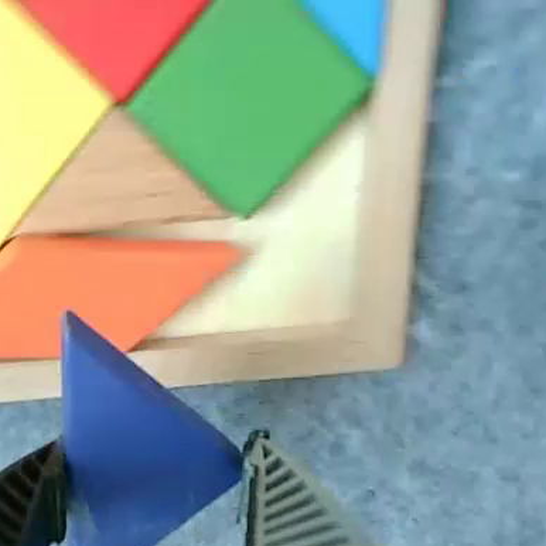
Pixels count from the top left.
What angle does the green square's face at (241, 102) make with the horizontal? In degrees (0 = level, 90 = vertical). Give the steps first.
Normal (right, down, forward): x=0.20, y=0.30, z=-0.93
Up: x=0.18, y=0.29, z=-0.94
Result: 2 degrees.
